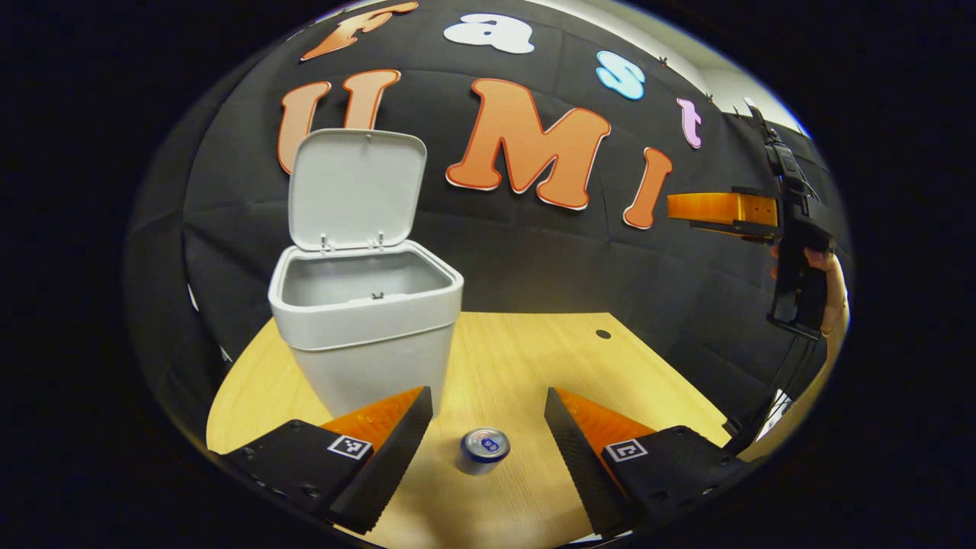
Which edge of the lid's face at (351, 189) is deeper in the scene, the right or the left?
the right edge
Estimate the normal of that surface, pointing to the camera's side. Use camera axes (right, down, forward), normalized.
x=0.63, y=0.45, z=-0.64
